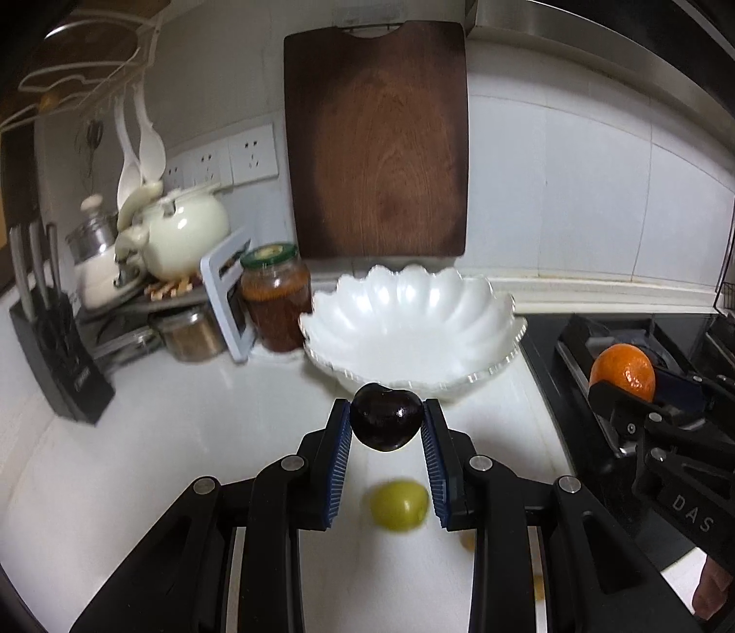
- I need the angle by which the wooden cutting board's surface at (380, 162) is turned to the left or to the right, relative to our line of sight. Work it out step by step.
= Normal (right, down, forward): (-0.11, 0.51, -0.86)
Result: 4° left.
